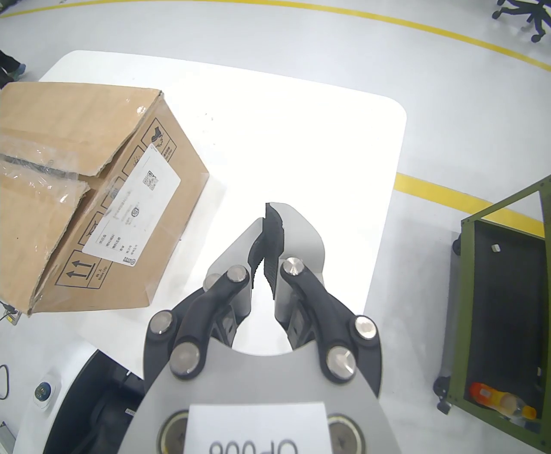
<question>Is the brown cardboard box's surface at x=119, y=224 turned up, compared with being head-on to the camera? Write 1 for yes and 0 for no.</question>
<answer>0</answer>
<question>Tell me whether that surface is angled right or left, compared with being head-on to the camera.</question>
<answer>Right</answer>
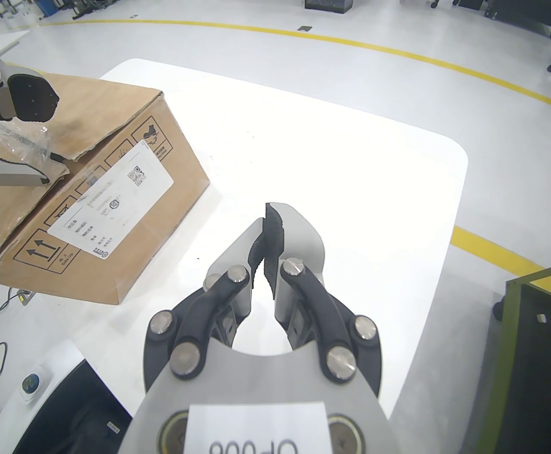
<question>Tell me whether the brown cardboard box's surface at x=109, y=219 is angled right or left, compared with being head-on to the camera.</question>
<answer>Right</answer>
